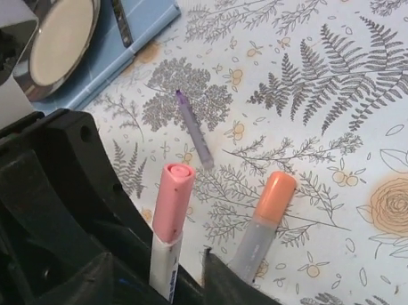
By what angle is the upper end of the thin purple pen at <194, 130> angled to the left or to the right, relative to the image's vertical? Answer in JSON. {"direction": "left", "degrees": 23}
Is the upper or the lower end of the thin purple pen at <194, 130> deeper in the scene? upper
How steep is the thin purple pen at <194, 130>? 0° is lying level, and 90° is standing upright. 0°
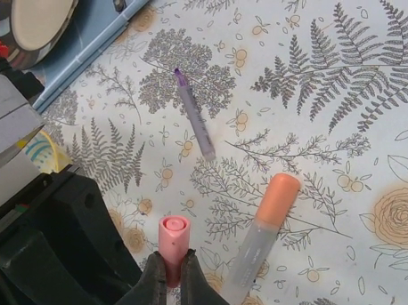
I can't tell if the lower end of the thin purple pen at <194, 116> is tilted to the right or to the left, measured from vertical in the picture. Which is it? right
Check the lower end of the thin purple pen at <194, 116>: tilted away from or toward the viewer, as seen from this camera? toward
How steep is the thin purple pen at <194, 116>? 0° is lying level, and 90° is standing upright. 0°
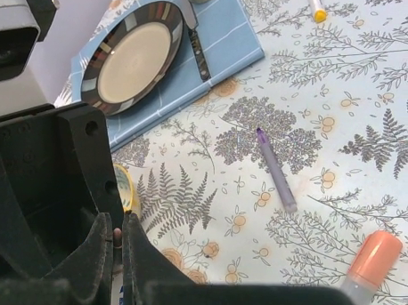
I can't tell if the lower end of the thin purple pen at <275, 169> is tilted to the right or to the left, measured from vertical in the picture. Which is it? right
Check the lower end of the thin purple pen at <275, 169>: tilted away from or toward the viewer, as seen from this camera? toward
